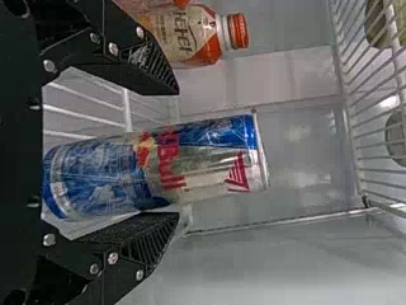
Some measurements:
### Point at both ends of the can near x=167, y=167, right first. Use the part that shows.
x=263, y=148 and x=42, y=193

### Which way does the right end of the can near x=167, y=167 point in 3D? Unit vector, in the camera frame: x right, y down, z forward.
[0.95, -0.20, -0.23]

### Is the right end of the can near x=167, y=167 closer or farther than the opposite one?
Closer

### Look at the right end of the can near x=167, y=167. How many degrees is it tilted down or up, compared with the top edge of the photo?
Up by 12 deg

